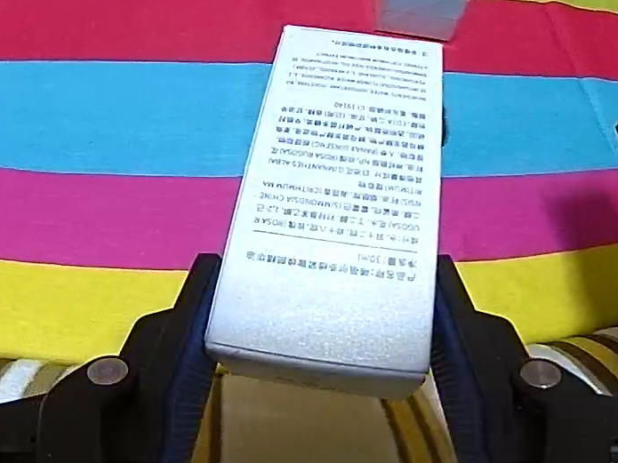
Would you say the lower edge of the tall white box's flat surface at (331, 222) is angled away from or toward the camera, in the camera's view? toward the camera
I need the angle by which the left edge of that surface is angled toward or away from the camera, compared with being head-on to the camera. toward the camera by 4 degrees
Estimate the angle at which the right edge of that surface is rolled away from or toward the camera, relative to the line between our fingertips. away from the camera by 1 degree
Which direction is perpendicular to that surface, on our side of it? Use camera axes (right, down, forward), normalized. [0.02, -0.37, -0.93]
